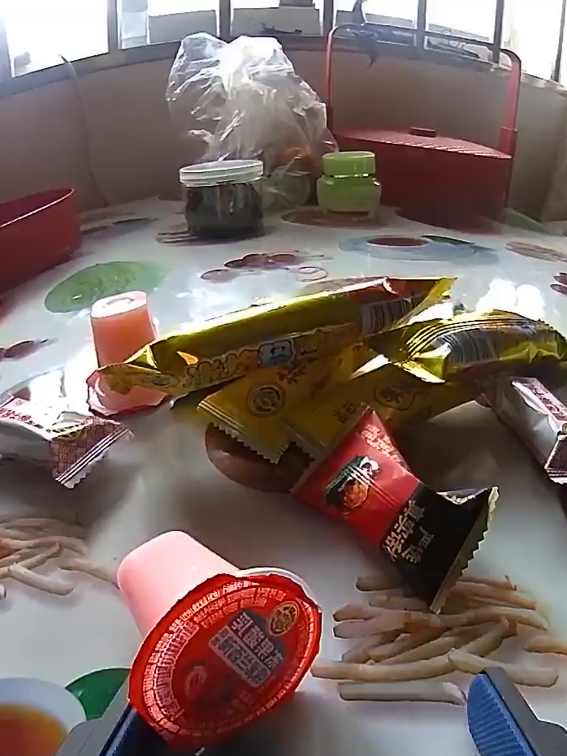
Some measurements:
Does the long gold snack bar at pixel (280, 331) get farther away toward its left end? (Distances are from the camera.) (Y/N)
N
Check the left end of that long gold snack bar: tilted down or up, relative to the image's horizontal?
down
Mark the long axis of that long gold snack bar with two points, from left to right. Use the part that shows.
(110, 393) and (454, 288)
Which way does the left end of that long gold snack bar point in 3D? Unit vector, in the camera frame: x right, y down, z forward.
x=-0.90, y=0.31, z=-0.31
